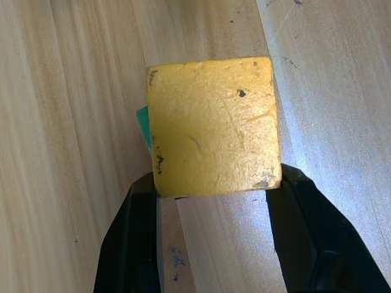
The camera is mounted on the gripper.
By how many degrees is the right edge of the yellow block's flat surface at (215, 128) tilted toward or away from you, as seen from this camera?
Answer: Away from me by 5 degrees.
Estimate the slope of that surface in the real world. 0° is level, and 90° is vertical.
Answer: 5 degrees.
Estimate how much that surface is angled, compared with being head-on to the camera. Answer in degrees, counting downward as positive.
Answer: -5
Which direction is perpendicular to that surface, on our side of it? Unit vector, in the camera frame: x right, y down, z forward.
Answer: x=0.02, y=-0.04, z=-1.00
